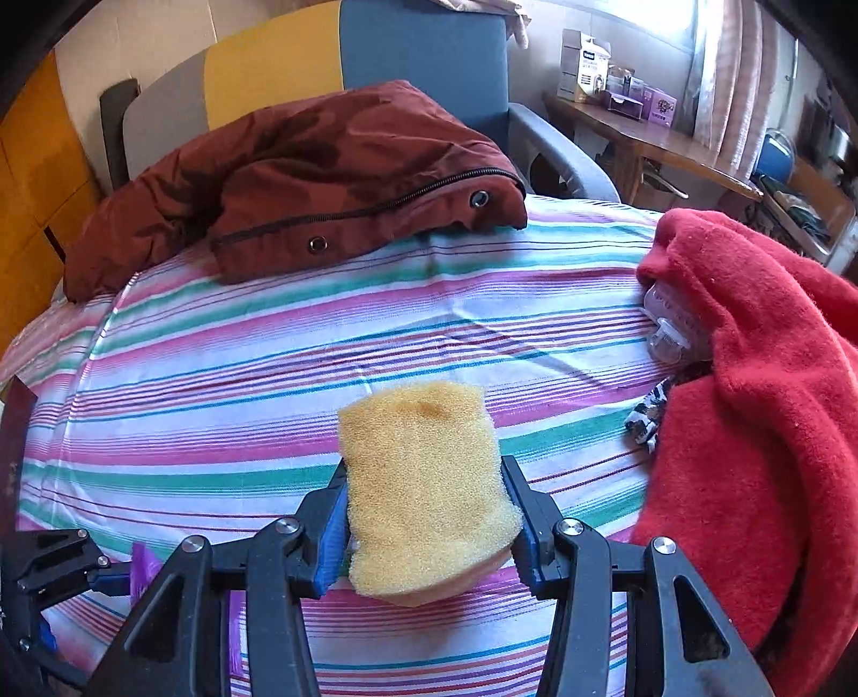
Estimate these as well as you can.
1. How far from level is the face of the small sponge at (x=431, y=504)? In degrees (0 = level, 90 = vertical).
8°.
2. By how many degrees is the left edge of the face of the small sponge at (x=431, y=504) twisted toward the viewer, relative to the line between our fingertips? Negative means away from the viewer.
-3
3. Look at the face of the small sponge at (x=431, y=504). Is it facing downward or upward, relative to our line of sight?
Up.
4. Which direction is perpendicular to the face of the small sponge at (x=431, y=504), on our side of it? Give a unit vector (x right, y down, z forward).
x=-0.05, y=-0.71, z=-0.70
